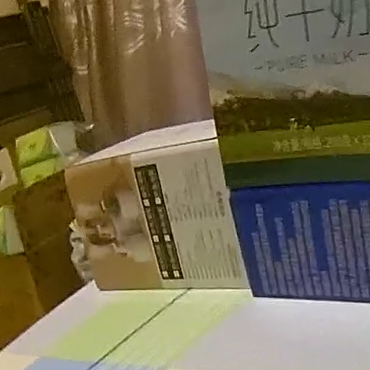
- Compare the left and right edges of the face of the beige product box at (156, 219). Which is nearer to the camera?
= The right edge.
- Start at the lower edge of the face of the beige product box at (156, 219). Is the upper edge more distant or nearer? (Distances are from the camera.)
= Nearer.
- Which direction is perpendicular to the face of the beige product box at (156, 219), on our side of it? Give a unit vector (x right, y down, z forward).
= (-0.53, 0.27, -0.80)
